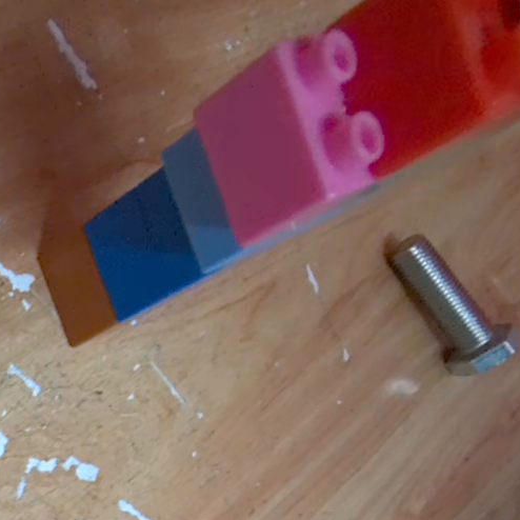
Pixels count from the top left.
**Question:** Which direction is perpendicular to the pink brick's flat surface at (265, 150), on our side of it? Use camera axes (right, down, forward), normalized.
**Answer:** x=-0.60, y=0.26, z=-0.76

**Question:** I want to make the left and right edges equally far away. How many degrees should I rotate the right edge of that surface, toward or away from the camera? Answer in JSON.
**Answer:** {"turn": "away", "degrees": 38}

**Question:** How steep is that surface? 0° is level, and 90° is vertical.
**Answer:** 77 degrees

